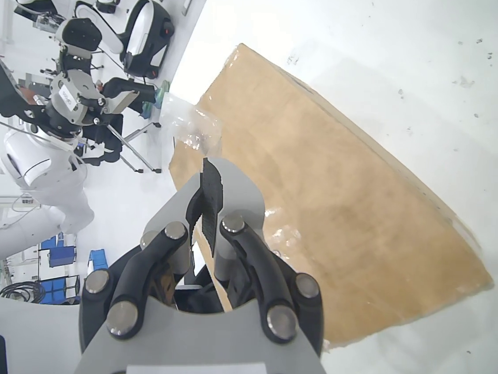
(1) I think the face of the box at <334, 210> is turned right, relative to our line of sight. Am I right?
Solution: no
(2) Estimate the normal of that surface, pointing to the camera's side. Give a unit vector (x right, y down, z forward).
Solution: [-0.67, 0.00, -0.74]
